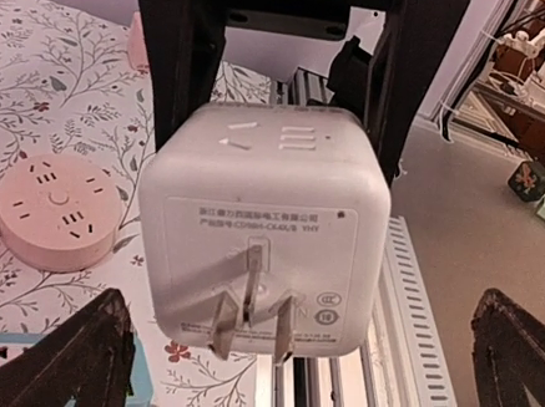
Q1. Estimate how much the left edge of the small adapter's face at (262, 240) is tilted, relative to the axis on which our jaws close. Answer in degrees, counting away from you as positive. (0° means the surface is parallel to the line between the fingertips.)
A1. 0

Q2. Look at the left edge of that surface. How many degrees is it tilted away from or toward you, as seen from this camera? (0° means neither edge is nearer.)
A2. Away by 6 degrees.

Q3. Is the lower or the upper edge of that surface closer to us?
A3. Upper.

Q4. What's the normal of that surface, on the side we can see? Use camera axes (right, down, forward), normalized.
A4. [-0.07, 0.47, -0.88]

